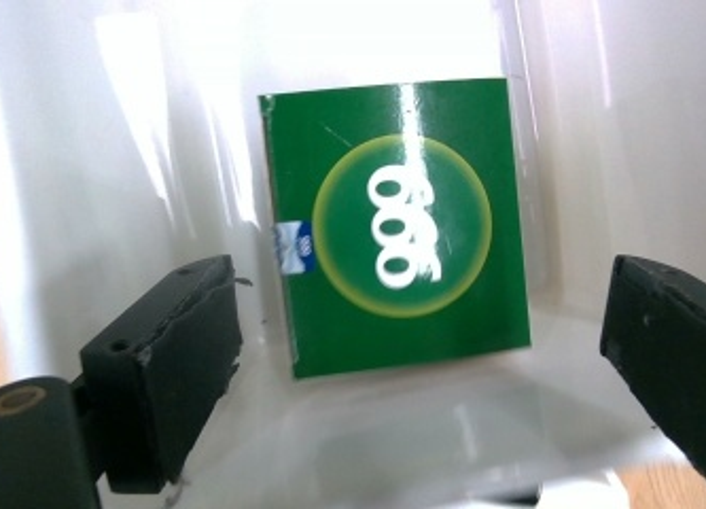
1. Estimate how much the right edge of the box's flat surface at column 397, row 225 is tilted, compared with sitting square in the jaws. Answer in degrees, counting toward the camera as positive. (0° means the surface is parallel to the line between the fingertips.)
-5
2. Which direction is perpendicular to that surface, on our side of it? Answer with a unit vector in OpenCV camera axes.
x=0.03, y=0.04, z=-1.00
